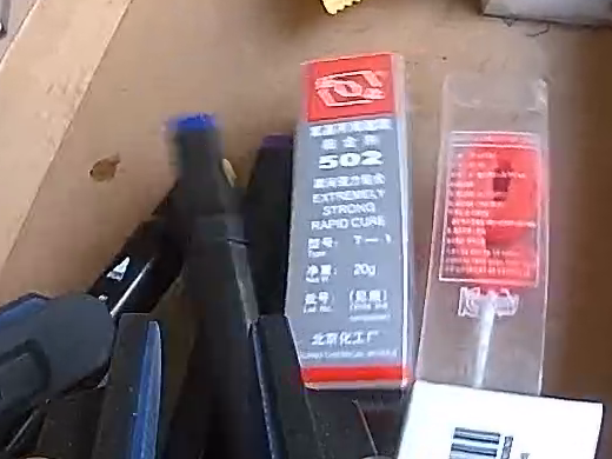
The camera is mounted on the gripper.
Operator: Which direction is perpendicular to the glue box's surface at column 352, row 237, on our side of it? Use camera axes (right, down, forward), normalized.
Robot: x=-0.26, y=-0.46, z=-0.85
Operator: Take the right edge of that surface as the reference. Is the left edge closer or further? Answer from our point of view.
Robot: further
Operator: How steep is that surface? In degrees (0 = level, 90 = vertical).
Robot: 3 deg
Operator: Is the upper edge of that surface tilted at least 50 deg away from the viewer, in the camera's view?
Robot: no
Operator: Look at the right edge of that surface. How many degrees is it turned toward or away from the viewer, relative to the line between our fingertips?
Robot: 22 deg toward
